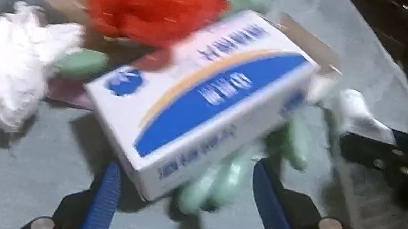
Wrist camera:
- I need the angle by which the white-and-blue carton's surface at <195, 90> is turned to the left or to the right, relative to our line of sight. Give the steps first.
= Normal (right, down, forward): x=0.03, y=-0.57, z=-0.82
Result: 1° right
